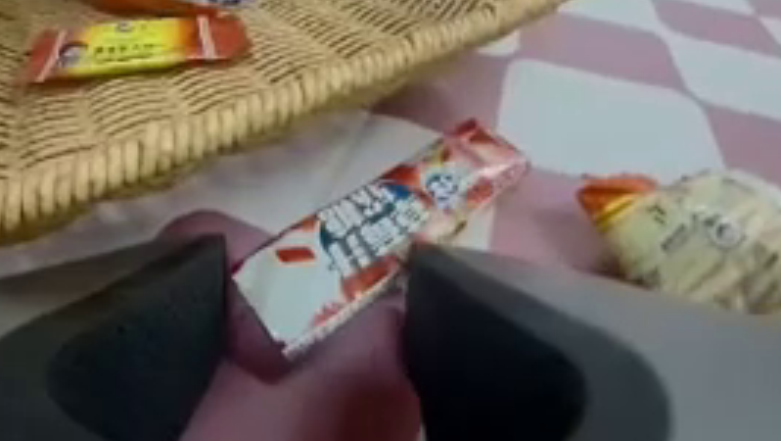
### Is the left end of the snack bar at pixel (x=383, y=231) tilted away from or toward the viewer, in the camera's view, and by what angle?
34 degrees toward

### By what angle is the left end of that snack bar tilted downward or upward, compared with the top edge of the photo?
35 degrees down

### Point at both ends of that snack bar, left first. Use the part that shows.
(x=248, y=319) and (x=506, y=136)

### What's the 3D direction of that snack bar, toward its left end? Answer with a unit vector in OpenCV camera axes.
(-0.69, 0.49, -0.52)

